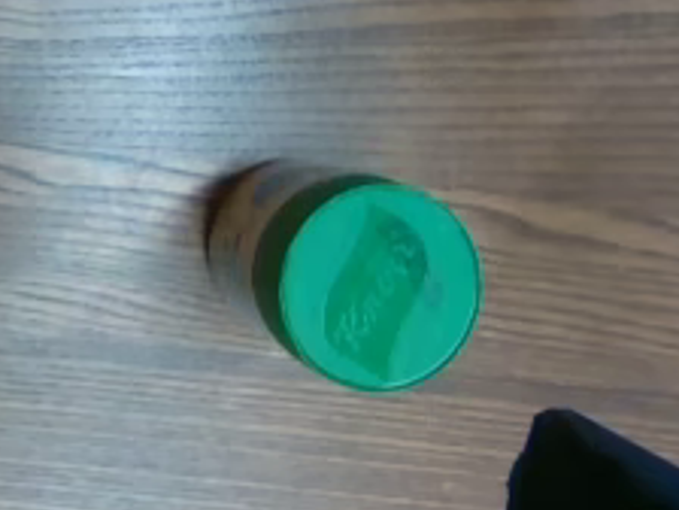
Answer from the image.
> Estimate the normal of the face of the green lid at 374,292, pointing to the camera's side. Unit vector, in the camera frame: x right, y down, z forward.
(0.38, 0.16, -0.91)
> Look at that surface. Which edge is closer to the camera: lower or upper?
The upper edge
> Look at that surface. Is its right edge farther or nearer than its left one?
Farther
